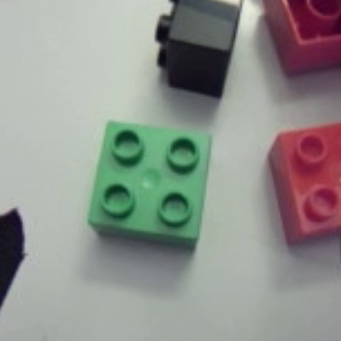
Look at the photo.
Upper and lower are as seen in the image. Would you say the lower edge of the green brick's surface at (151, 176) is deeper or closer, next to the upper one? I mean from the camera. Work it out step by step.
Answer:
Normal (right, down, forward): x=0.02, y=-0.27, z=-0.96
Result: closer
